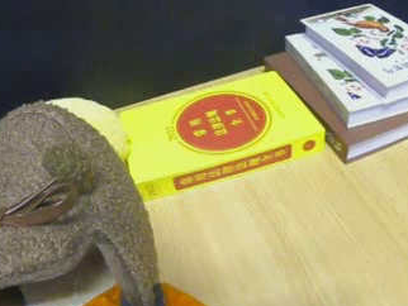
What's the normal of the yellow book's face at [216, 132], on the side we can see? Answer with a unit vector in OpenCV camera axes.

(-0.13, -0.68, -0.72)

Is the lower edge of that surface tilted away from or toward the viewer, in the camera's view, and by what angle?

toward by 47°

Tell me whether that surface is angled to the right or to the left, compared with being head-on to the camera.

left

